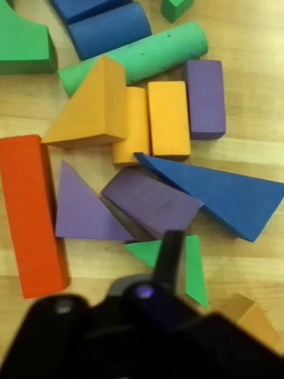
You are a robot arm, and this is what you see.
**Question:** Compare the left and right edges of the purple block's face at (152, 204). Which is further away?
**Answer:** left

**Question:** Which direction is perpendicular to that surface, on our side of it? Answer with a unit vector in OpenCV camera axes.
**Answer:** [-0.65, -0.64, -0.41]

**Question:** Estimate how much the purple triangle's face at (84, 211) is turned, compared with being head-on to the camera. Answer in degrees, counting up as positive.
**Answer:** 5

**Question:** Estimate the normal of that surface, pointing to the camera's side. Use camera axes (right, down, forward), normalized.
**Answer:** [0.02, -0.13, -0.99]

